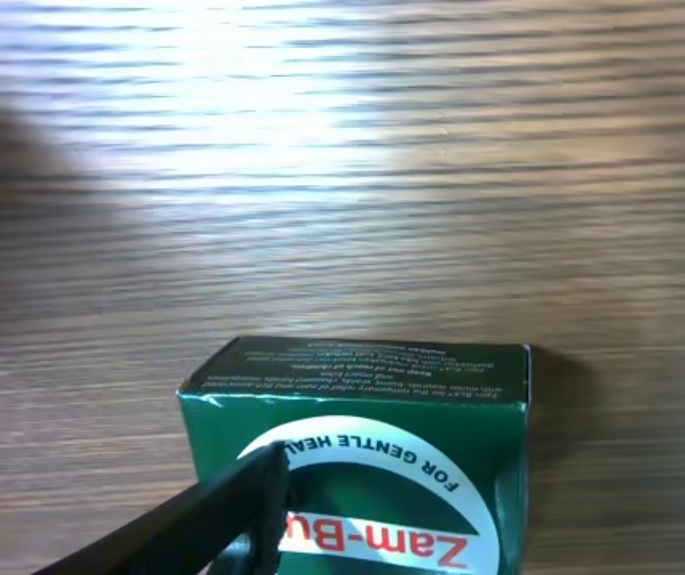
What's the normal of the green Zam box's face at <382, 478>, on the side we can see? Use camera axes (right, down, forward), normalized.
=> (-0.34, 0.29, -0.89)
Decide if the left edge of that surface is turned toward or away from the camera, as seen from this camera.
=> Away.
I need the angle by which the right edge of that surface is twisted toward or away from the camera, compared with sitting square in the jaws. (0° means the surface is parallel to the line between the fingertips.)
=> Toward by 2°.
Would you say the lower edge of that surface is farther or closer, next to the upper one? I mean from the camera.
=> Farther.
